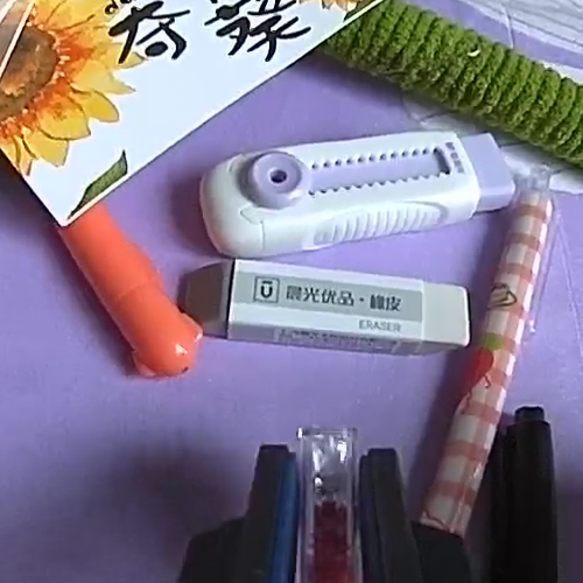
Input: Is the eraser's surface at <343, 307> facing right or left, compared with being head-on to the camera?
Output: right
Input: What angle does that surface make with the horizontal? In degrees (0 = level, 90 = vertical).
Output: 2°
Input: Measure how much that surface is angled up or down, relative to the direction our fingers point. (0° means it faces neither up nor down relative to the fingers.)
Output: up by 41°
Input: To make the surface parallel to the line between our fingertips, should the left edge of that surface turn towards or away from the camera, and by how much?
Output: turn it away from the camera by 10°
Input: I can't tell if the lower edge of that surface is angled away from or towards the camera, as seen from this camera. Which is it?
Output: towards the camera
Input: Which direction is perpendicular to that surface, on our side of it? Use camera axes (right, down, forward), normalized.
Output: [0.12, -0.42, -0.90]
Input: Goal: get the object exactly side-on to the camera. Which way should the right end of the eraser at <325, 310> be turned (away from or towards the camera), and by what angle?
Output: turn it towards the camera by 7°
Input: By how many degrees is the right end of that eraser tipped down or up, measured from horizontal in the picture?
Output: down by 8°
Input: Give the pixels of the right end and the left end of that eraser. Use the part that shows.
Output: <471, 329> and <179, 290>
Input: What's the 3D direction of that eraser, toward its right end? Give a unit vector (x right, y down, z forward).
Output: [0.99, 0.14, 0.06]
